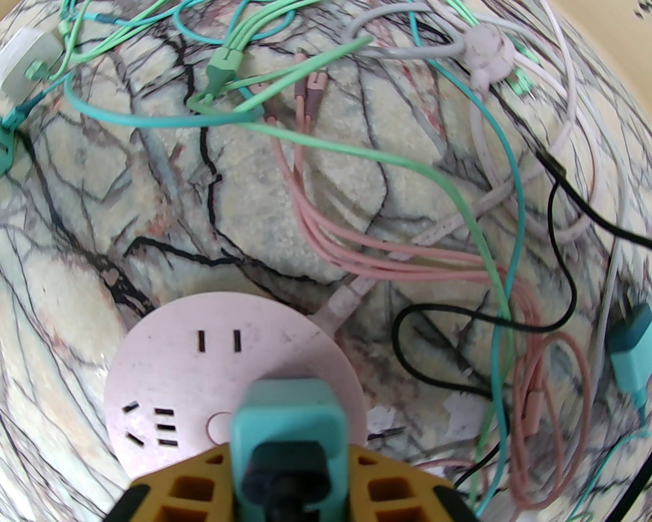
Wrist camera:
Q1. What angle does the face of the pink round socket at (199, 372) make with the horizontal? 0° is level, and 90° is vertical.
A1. 1°

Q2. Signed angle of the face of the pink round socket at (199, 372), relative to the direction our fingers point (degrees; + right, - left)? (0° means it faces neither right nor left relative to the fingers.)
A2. 0

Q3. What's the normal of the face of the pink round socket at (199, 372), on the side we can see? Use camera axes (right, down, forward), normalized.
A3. (0.09, -0.13, -0.99)

